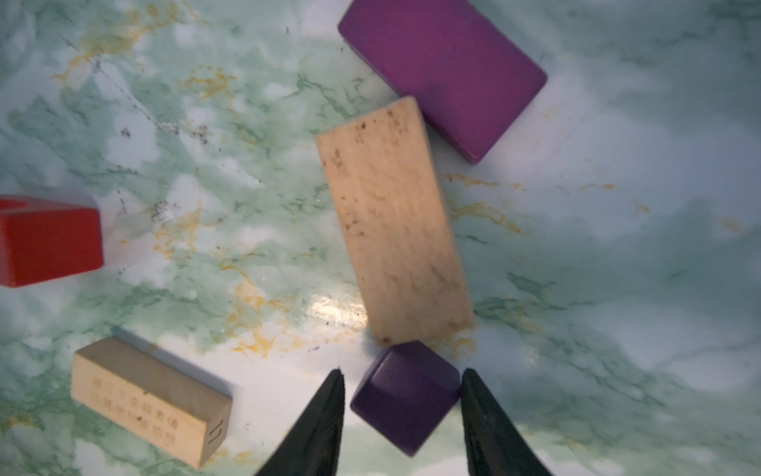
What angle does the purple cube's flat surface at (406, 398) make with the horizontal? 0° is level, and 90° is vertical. 10 deg
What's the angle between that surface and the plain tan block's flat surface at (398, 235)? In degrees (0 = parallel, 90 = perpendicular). 12 deg
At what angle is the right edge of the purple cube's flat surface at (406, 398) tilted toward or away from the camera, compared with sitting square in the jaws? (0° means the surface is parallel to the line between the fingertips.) Toward the camera by 12 deg
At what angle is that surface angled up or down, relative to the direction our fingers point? Up by 30 deg
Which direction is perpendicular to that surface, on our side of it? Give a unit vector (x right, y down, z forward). [-0.26, -0.04, -0.96]
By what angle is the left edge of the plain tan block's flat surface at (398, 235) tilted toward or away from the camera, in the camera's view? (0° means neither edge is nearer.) Away from the camera by 11 deg
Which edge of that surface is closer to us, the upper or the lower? The upper edge
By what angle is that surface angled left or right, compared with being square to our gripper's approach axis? Left by 12 deg
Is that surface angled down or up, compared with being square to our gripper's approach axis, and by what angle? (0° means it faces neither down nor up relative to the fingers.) Up by 18 deg
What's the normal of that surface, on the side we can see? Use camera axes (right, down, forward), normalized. [-0.26, 0.17, -0.95]
